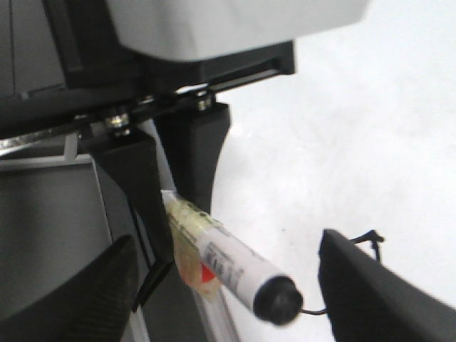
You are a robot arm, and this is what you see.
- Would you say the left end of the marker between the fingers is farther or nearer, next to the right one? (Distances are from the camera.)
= farther
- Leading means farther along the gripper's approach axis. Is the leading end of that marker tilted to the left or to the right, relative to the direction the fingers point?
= left
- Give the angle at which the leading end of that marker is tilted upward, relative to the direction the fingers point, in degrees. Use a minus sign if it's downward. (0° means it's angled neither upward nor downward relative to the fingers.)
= -6
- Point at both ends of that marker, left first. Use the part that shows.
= (159, 193) and (294, 319)
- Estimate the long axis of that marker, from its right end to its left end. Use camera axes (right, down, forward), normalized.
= x=-0.47, y=-0.23, z=0.85
